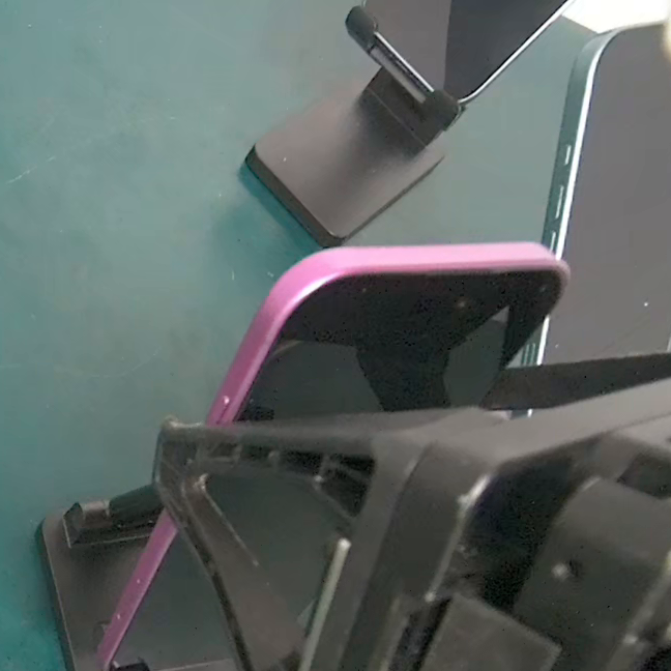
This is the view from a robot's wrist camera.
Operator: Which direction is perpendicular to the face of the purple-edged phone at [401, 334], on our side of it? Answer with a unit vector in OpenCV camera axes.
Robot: x=0.51, y=0.62, z=-0.60
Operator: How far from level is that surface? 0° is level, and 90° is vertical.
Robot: 72°.
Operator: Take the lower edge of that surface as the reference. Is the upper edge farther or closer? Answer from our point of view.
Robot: Closer.
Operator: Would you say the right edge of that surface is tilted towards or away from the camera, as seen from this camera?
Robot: Away.
